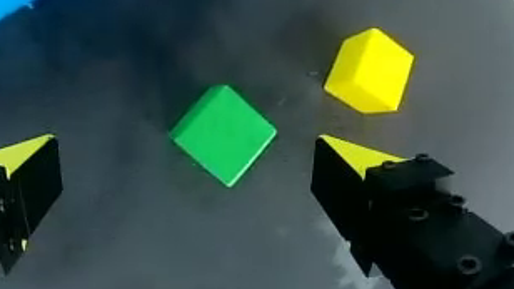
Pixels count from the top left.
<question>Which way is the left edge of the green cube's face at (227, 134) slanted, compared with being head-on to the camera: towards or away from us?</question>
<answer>Towards.</answer>
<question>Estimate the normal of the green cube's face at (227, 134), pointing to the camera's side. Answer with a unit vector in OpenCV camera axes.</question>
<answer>[0.32, 0.10, -0.94]</answer>
